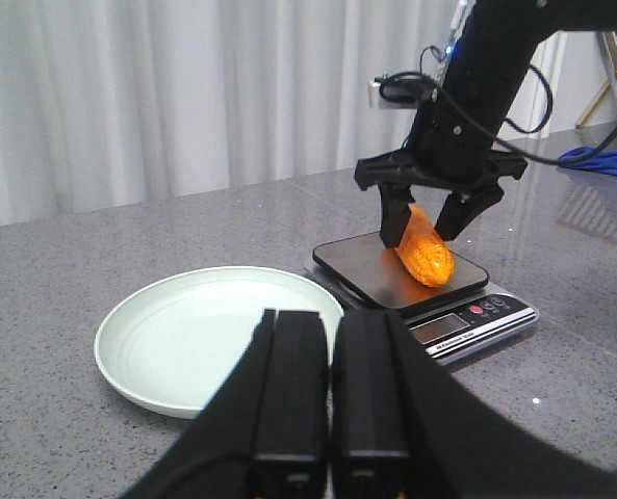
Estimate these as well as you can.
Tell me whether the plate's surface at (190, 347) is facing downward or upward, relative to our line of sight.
up
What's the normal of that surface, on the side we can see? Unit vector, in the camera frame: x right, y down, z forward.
x=0.05, y=-0.89, z=-0.45
